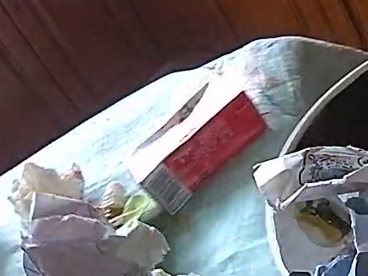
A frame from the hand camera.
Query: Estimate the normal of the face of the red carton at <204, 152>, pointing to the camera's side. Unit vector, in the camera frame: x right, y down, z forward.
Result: (0.23, 0.21, -0.95)
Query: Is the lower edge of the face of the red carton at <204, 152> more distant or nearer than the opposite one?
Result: More distant
